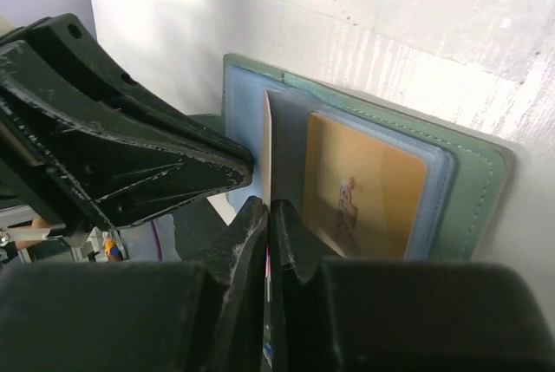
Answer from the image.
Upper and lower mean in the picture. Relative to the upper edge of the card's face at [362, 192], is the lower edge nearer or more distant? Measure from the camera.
more distant
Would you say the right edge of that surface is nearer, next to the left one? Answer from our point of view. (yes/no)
yes
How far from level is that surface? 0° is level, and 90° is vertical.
1 degree
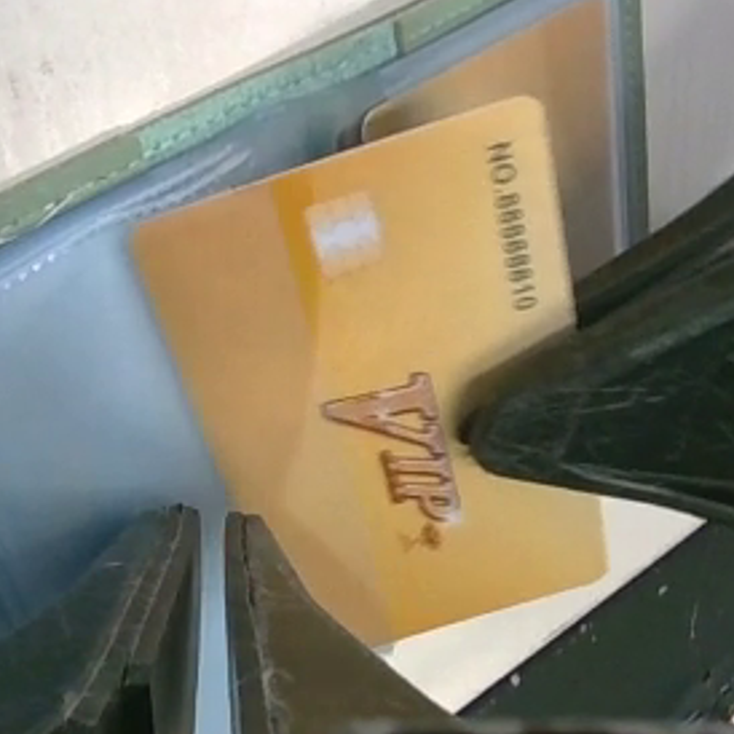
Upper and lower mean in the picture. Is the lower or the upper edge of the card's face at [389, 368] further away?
lower
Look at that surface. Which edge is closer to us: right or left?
left
